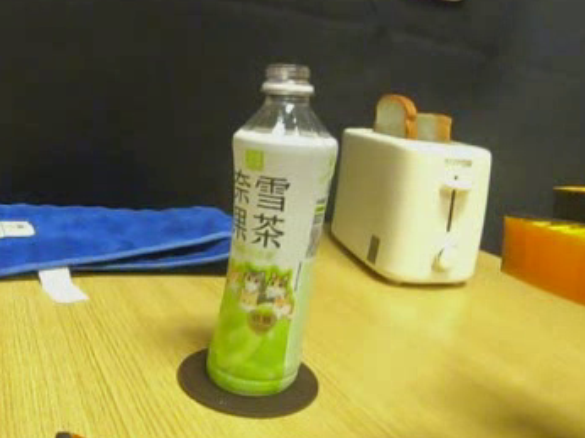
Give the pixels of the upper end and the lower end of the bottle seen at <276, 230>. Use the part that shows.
<285, 64> and <246, 395>
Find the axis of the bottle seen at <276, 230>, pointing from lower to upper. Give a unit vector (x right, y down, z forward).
x=0.10, y=-0.97, z=-0.23
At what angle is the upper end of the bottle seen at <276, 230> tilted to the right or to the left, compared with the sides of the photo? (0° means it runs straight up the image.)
To the right by 7°
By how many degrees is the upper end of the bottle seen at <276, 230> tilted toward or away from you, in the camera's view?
Toward me by 17°
